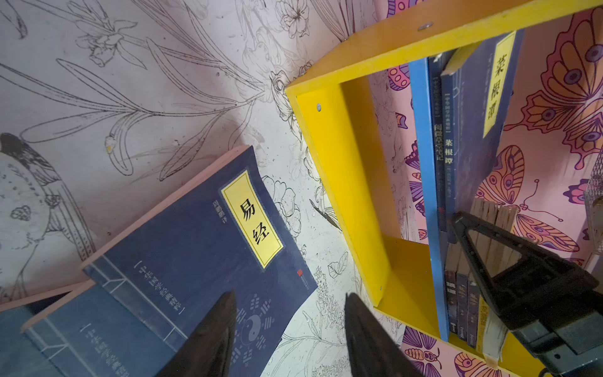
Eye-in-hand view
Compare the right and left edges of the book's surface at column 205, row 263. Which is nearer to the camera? The left edge.
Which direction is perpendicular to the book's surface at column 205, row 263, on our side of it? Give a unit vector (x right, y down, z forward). [0.81, 0.05, -0.58]
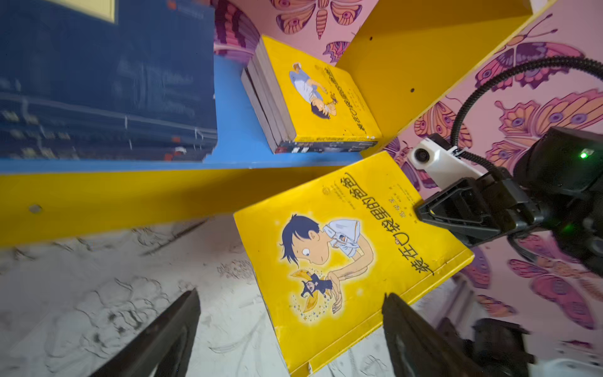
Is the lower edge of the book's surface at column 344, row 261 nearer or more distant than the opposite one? Nearer.
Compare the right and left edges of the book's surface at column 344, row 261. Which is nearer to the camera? The left edge.
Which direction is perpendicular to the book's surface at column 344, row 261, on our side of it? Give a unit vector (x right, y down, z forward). [0.15, -0.51, -0.85]
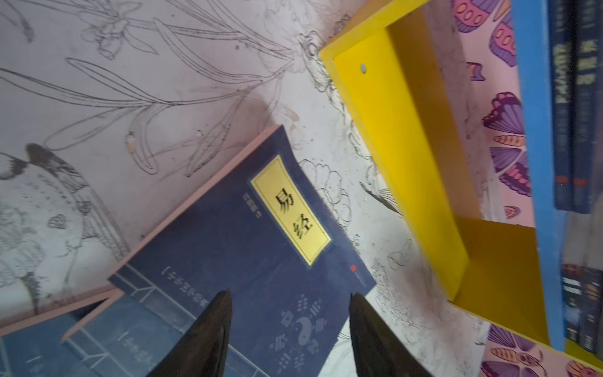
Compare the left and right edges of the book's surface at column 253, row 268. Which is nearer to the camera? The left edge.
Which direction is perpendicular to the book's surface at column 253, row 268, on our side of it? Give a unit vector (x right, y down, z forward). [0.66, 0.04, -0.75]
